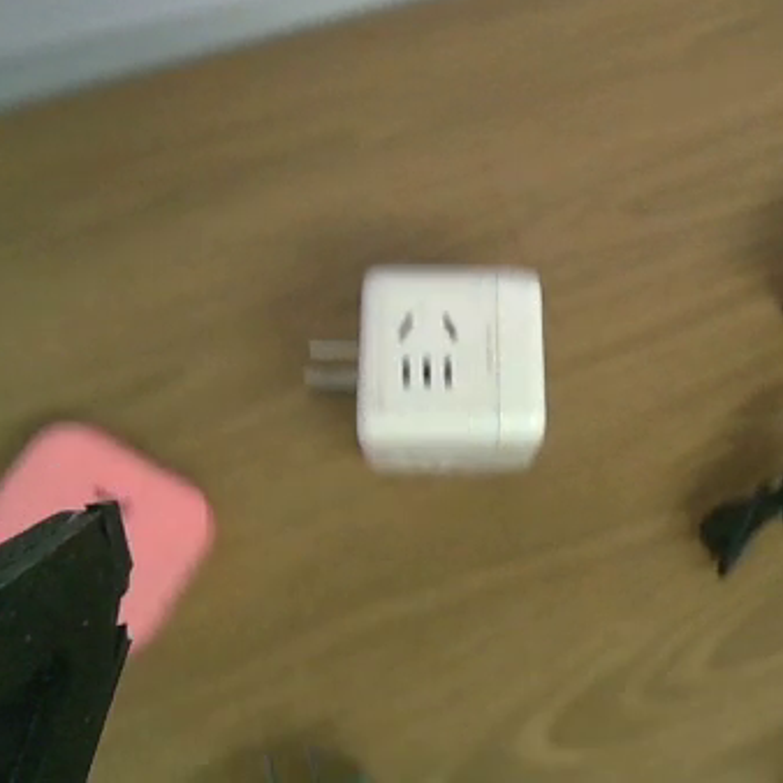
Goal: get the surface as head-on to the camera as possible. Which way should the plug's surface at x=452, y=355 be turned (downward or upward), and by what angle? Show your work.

Normal (right, down, forward): (-0.04, -0.22, -0.97)
Result: turn it down by 15°

